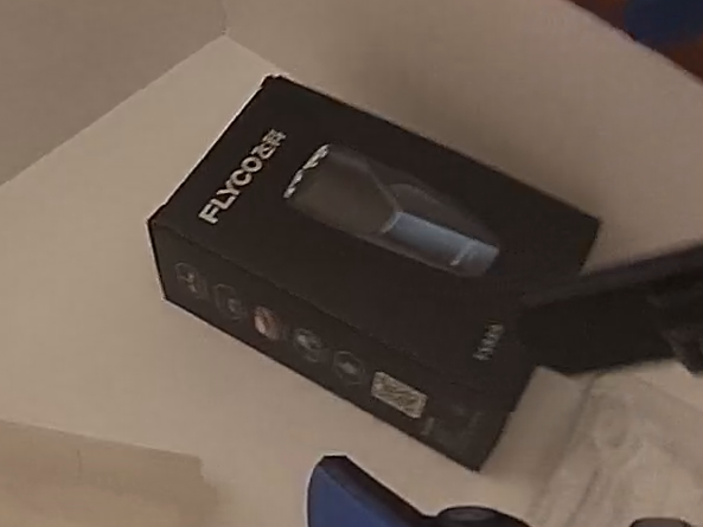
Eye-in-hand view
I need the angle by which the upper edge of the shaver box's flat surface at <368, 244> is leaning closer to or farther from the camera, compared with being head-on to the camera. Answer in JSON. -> {"direction": "farther", "degrees": 36}
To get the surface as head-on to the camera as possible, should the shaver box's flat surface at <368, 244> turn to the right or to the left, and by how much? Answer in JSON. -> {"turn": "left", "degrees": 6}
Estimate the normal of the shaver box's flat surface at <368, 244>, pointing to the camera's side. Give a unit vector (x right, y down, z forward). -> (0.08, -0.56, -0.82)
